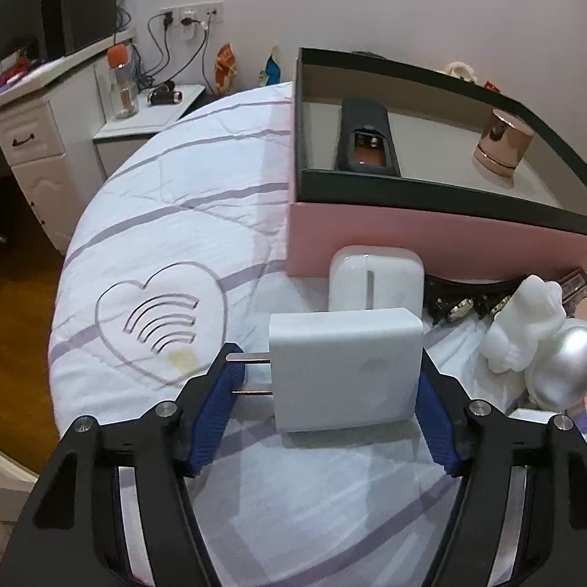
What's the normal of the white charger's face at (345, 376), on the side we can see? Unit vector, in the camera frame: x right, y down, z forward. x=0.02, y=0.24, z=-0.97
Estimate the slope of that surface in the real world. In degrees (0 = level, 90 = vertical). 46 deg
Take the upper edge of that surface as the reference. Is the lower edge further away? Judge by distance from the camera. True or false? True
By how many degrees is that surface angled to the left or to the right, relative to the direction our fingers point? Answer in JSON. {"direction": "right", "degrees": 5}
